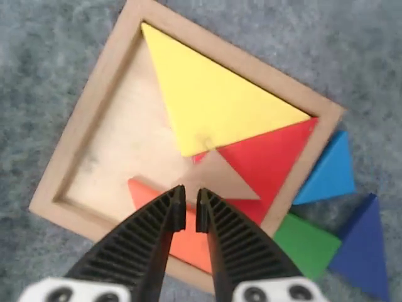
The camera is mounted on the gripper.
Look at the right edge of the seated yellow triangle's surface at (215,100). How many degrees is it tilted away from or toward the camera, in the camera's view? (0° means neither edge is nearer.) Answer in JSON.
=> {"direction": "away", "degrees": 4}
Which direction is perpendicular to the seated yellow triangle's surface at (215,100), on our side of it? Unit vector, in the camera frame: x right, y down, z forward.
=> (0.01, 0.11, -0.99)
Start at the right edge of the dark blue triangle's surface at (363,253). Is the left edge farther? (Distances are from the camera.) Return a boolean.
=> False
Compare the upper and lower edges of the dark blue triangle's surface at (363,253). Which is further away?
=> Lower
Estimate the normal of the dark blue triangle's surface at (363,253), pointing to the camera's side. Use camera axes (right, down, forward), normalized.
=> (0.08, 0.10, -0.99)
